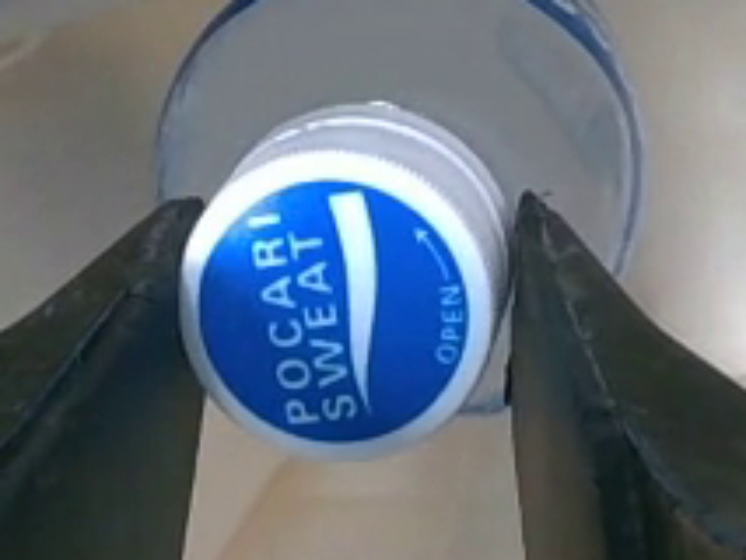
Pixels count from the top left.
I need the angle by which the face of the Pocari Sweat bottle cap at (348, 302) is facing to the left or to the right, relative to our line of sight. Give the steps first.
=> Normal (right, down, forward): [-0.10, 0.27, -0.96]
Result: left by 7°
